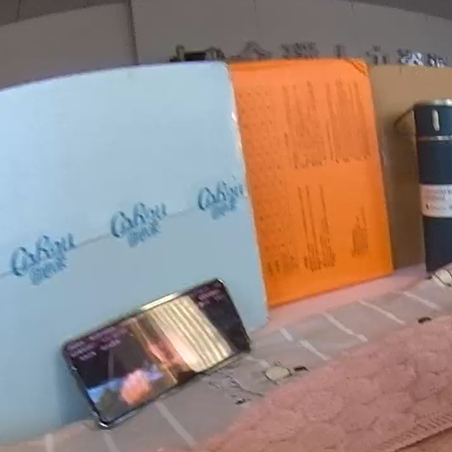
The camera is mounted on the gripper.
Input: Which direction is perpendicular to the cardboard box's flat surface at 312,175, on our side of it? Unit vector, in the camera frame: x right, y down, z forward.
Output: [0.28, 0.04, -0.96]
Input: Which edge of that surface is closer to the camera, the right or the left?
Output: The left edge.
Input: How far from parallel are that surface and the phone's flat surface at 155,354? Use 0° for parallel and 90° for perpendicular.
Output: 32 degrees.
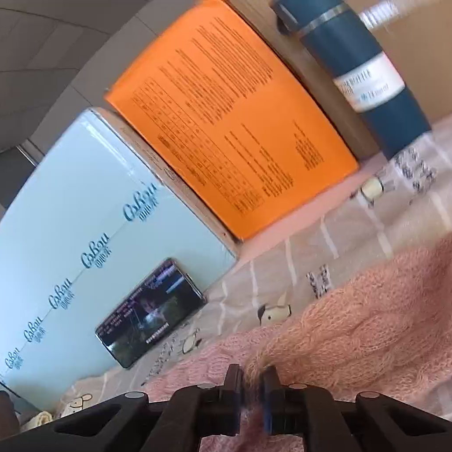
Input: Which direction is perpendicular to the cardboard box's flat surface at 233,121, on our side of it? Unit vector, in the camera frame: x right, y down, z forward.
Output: [-0.19, 0.46, -0.87]
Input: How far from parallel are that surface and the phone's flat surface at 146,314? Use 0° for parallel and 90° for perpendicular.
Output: 32 degrees.
